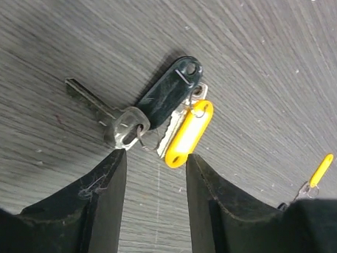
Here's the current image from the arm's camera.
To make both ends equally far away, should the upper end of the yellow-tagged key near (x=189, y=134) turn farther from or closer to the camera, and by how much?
turn it 8° farther from the camera
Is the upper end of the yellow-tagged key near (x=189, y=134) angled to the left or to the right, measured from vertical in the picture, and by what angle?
31° right
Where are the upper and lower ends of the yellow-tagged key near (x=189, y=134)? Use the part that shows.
(x=209, y=101) and (x=170, y=166)
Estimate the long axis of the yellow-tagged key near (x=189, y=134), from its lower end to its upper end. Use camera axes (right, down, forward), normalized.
x=0.49, y=-0.86, z=-0.16
